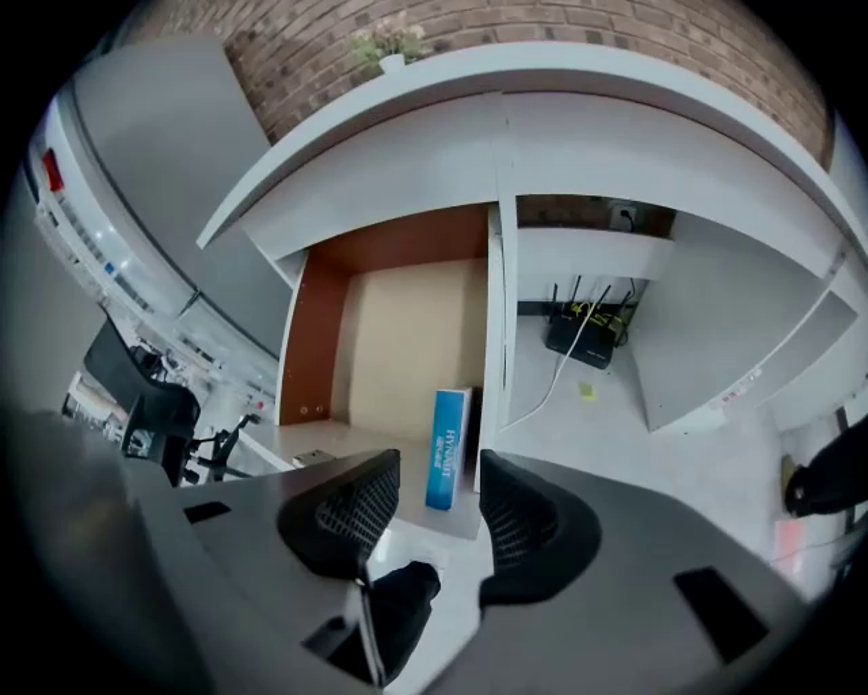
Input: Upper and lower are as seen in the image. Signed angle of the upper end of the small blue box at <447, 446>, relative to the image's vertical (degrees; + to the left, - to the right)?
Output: -6
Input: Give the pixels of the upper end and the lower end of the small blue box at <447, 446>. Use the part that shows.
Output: <453, 386> and <440, 510>
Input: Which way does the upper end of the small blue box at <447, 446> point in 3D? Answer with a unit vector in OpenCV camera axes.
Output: x=0.10, y=-0.99, z=0.09
